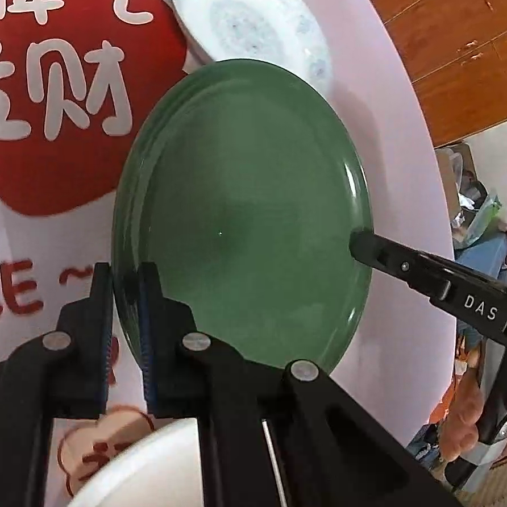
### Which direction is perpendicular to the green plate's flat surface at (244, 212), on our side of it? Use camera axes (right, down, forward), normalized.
(0.67, 0.11, -0.74)

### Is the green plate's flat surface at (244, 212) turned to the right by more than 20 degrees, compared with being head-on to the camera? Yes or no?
yes

